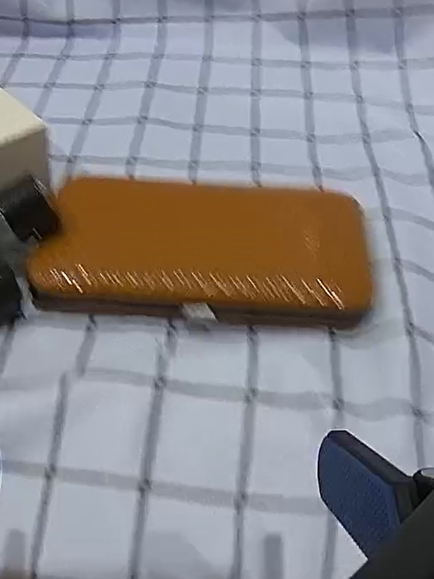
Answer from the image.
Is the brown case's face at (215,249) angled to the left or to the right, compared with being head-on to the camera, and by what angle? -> right by 2°
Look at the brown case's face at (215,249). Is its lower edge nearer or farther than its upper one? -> nearer
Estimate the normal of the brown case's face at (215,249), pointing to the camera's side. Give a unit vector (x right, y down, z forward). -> x=0.03, y=-0.65, z=-0.76
